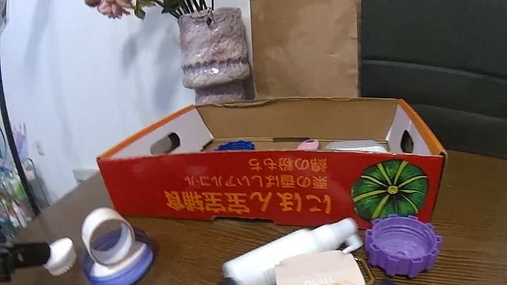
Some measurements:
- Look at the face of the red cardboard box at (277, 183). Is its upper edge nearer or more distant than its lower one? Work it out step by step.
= Normal (right, down, forward): [-0.30, 0.38, -0.87]
Result: Nearer
